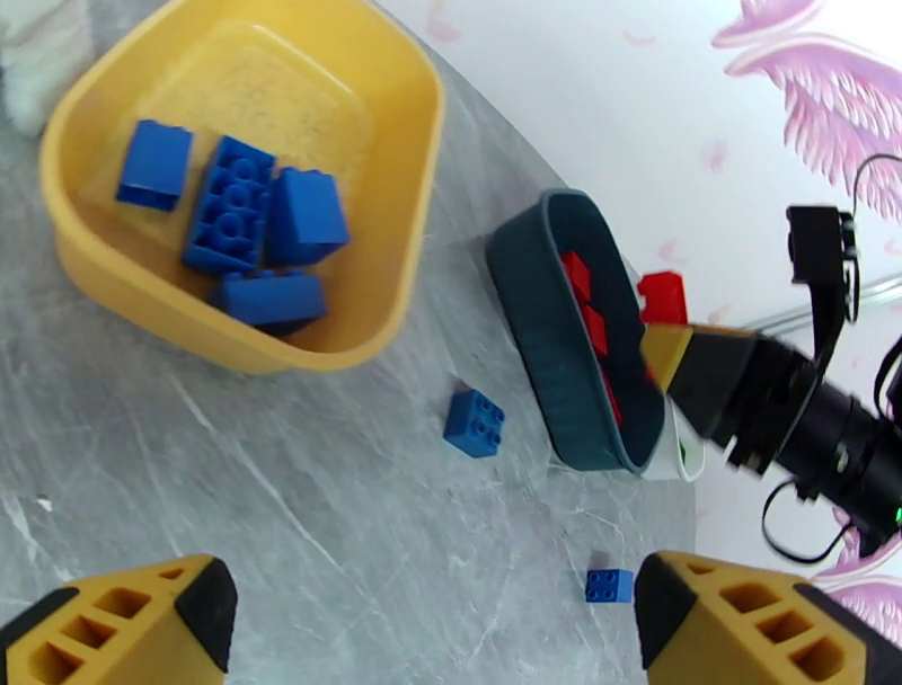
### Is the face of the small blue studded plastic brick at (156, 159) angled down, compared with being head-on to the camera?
No

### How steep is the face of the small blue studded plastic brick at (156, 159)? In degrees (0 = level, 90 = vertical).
3°

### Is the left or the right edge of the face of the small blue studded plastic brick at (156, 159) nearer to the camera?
Left

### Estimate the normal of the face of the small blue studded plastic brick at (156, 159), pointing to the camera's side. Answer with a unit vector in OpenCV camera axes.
x=0.71, y=-0.25, z=-0.66

